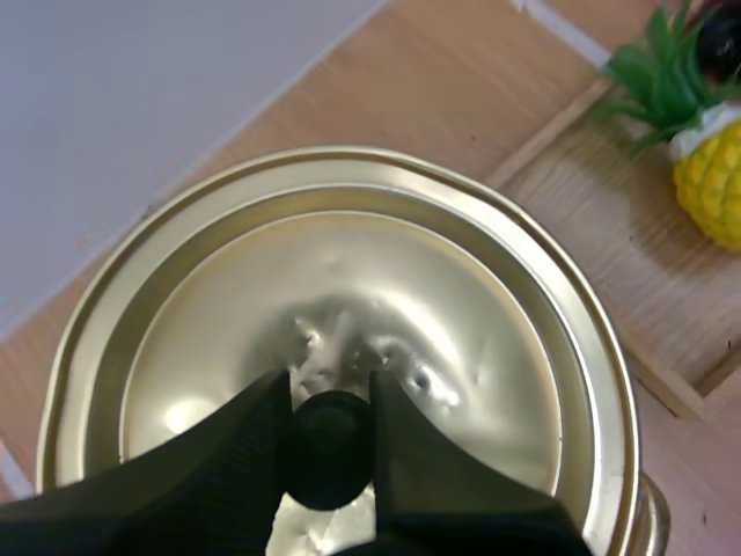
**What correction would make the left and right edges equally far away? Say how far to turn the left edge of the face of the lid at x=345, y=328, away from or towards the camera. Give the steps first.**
Normal (right, down, forward): x=-0.04, y=-0.04, z=-1.00
Result: Turn it 5° towards the camera.

